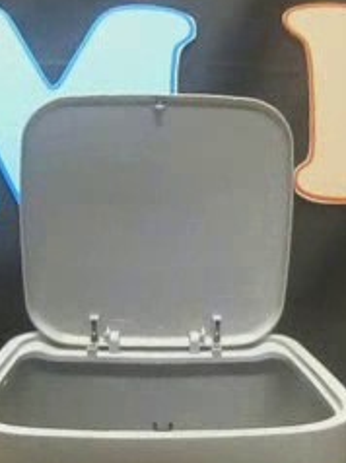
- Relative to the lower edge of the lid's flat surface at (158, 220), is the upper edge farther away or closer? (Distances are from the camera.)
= closer
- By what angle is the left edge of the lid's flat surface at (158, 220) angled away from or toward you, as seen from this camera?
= 5° toward me
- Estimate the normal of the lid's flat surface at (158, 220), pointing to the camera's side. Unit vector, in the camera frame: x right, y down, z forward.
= x=0.11, y=0.18, z=-0.98
